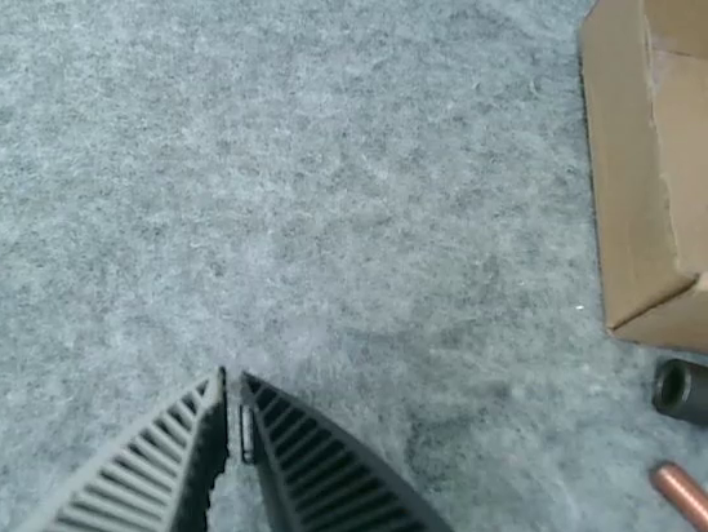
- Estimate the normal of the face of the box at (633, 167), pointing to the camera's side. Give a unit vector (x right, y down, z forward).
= (-0.98, -0.18, -0.08)
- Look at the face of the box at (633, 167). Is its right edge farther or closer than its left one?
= closer
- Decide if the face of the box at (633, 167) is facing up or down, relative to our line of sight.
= up
